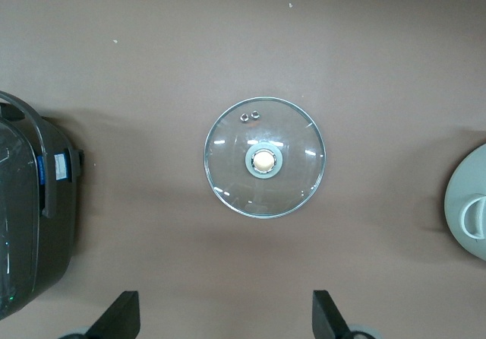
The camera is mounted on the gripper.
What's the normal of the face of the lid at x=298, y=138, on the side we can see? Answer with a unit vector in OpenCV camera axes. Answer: x=-0.05, y=0.10, z=-0.99
